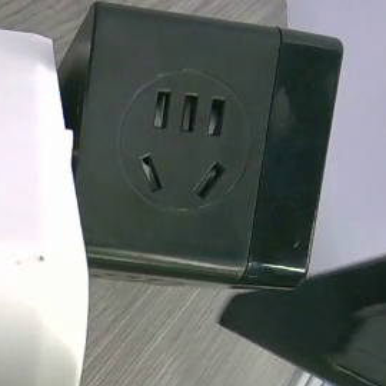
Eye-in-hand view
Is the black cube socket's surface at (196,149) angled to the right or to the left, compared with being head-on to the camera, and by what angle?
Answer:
to the right by 23°
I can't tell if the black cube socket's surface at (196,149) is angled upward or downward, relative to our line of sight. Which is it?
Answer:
upward
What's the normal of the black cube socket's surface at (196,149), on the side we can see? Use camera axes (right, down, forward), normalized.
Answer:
x=0.38, y=-0.17, z=-0.91
